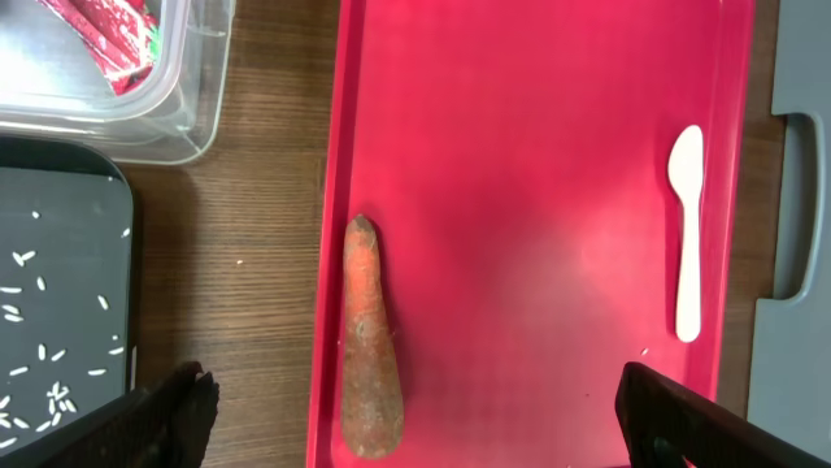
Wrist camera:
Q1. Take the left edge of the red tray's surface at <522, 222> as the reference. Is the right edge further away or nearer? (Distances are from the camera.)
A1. Further away.

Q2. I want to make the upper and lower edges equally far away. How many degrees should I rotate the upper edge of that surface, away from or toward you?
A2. Turn it away from me by 1 deg.

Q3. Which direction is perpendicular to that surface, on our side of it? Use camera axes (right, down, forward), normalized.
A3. (0.30, 0.04, -0.95)

